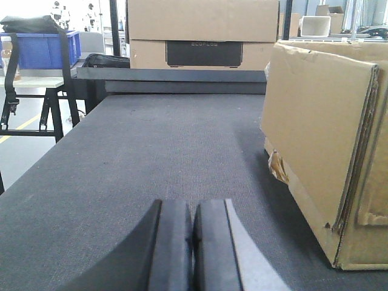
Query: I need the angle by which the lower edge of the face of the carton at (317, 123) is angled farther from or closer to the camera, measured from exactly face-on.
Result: closer by 6 deg
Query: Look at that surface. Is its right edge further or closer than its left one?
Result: closer
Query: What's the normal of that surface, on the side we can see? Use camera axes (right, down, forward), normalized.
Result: (-1.00, -0.03, -0.01)
